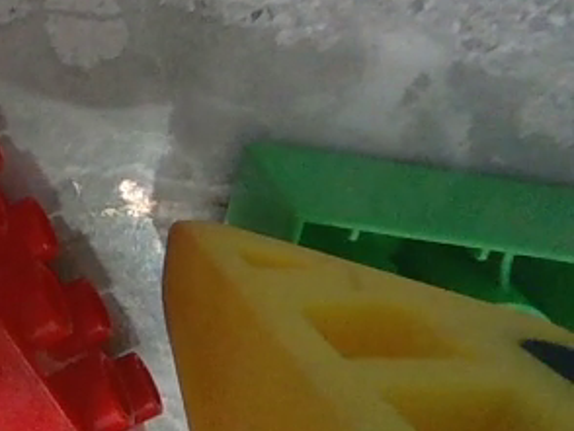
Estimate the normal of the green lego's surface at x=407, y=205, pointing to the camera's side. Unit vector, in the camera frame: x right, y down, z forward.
(0.29, -0.84, -0.46)

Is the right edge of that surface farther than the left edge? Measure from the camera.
yes

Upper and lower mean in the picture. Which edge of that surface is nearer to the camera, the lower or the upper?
the lower edge

